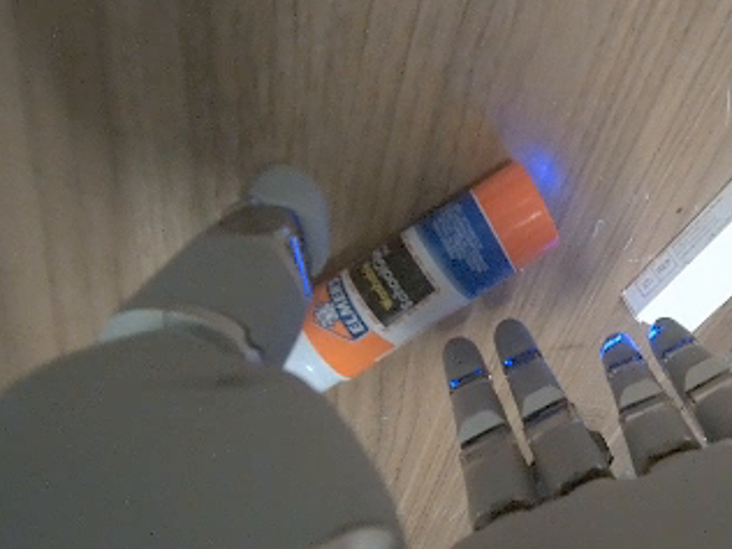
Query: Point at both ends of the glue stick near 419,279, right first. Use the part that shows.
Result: 540,196 and 288,369
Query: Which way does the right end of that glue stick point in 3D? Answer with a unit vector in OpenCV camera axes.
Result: x=0.80, y=-0.55, z=-0.23
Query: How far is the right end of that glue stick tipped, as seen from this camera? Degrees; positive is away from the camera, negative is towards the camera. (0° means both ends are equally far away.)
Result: -10
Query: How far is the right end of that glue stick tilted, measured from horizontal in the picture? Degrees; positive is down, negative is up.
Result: -34
